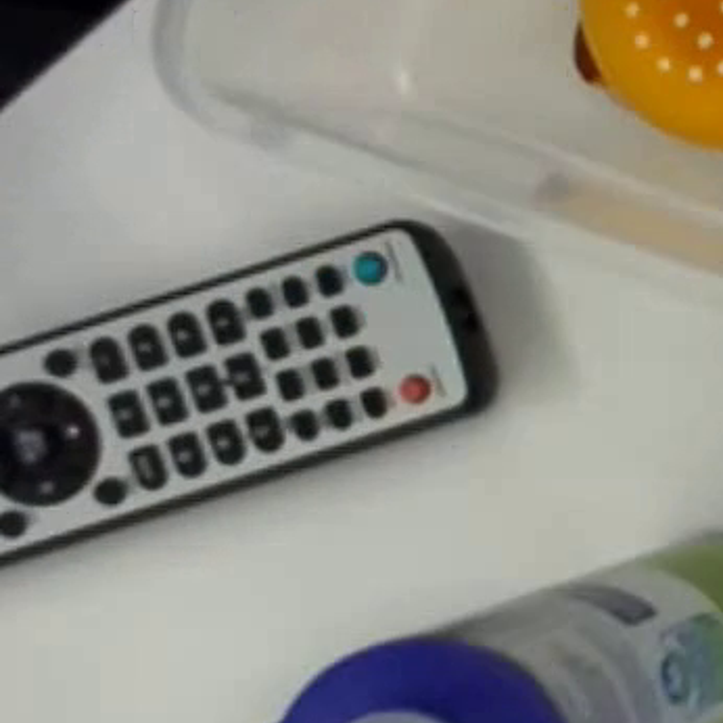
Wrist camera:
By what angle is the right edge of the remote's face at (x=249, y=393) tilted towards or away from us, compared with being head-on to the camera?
Towards by 35°.

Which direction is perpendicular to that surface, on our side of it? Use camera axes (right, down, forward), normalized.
[-0.52, -0.01, -0.85]

